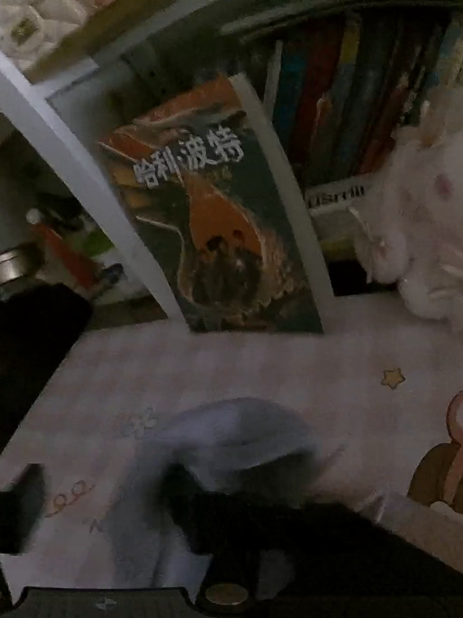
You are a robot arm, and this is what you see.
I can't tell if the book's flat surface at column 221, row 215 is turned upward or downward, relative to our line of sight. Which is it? Downward
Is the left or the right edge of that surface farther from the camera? The left edge
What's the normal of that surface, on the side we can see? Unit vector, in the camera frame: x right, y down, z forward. [-0.51, 0.52, -0.69]
